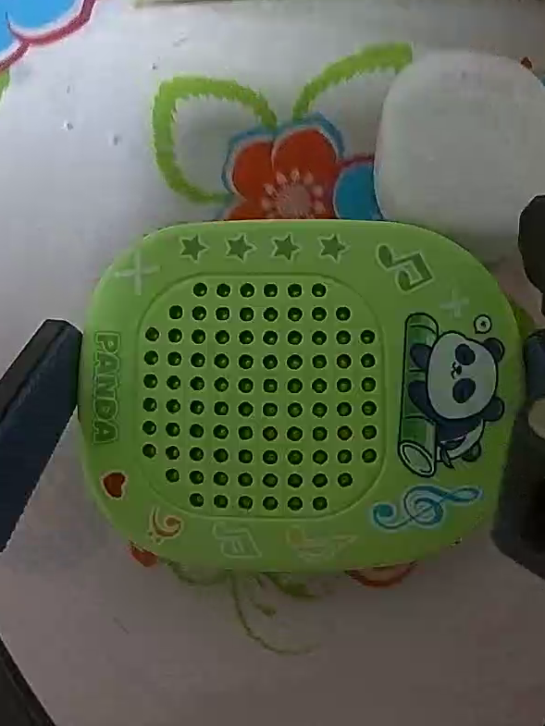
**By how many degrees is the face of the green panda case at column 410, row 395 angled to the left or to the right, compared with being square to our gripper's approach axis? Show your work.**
Normal (right, down, forward): x=-0.07, y=-0.05, z=-1.00
Fingers: x=0.03, y=-0.57, z=0.82
Result: Left by 3 degrees

